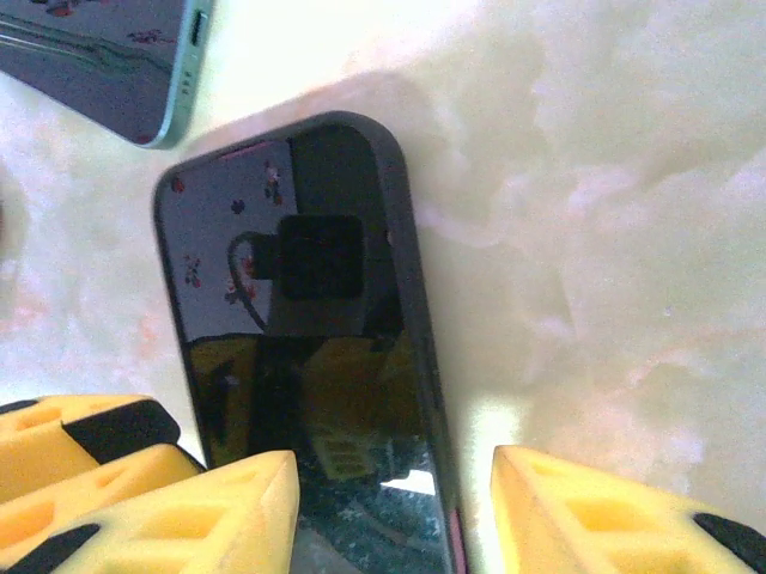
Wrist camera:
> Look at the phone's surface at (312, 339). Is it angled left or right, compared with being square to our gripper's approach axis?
left
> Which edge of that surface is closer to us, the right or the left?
the right edge
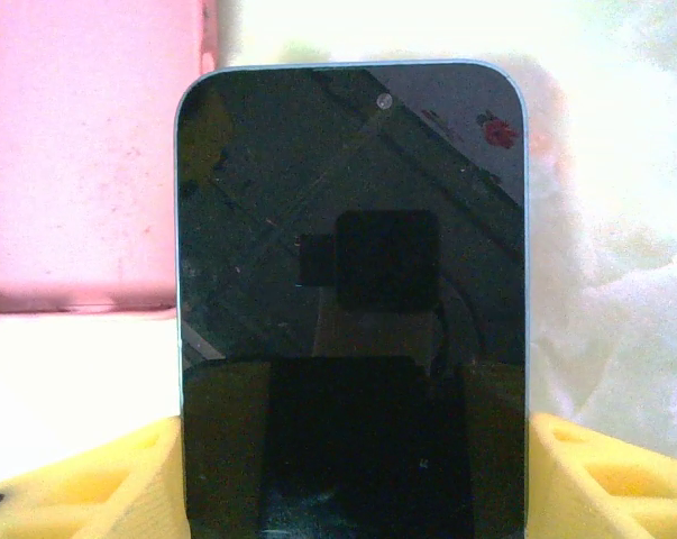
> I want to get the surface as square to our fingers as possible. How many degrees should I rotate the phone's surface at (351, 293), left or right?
turn it right by 3 degrees
